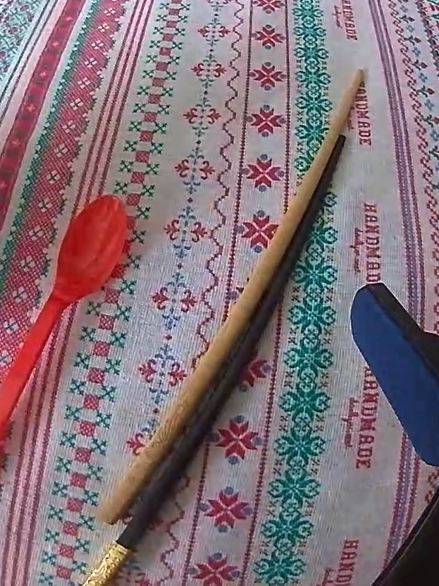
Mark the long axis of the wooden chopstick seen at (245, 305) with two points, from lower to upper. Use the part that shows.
(103, 521) and (360, 70)
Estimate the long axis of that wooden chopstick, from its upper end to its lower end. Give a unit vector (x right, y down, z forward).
[-0.49, 0.84, -0.22]
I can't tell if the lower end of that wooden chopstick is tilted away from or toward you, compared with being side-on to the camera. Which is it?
toward me
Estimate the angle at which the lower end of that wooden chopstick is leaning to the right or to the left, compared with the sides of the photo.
30° to the left
